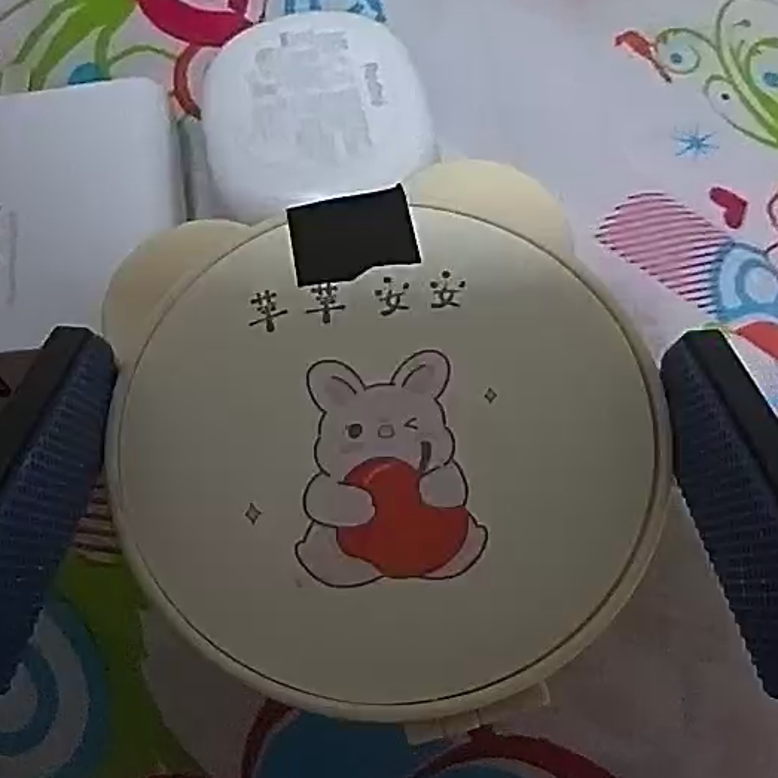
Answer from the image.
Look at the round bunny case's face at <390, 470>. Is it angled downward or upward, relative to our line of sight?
Upward.
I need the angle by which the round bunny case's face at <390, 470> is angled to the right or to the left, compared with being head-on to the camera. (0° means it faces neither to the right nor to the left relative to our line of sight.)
To the left by 3°.
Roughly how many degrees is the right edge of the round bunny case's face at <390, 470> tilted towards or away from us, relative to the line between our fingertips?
Towards us by 4°.
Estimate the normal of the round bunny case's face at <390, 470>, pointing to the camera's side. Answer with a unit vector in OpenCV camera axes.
x=-0.06, y=-0.34, z=-0.94
